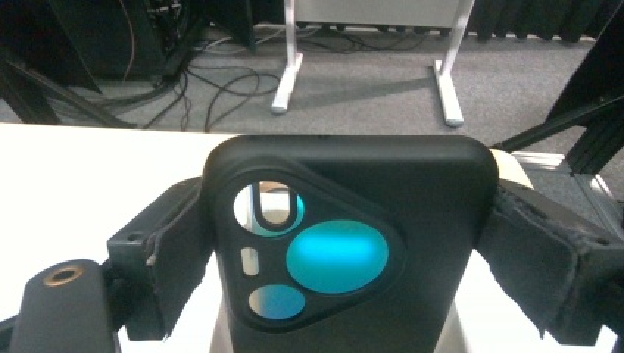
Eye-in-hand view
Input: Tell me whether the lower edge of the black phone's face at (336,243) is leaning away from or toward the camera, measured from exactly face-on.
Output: Away.
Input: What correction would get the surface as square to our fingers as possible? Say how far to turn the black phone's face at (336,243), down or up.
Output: Turn it 4 degrees up.
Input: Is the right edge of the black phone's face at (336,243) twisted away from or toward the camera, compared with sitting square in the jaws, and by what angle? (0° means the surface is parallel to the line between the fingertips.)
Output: 2 degrees away.
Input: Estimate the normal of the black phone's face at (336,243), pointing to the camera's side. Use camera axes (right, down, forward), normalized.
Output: (0.03, 0.38, -0.92)
